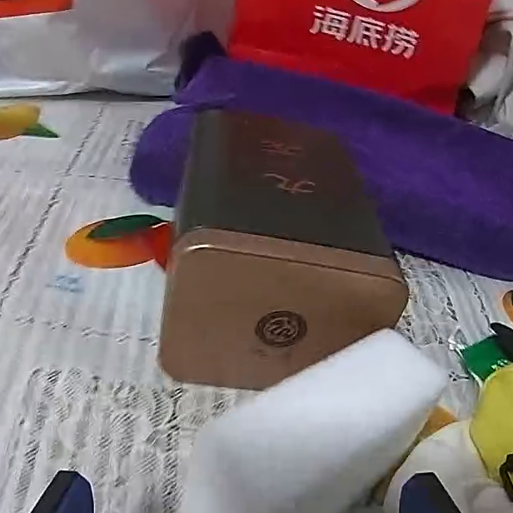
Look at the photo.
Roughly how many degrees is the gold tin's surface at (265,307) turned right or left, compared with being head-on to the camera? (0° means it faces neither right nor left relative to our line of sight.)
right by 5°
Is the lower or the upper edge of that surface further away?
the lower edge
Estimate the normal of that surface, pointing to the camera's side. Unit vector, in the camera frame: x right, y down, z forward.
x=0.06, y=0.56, z=-0.82
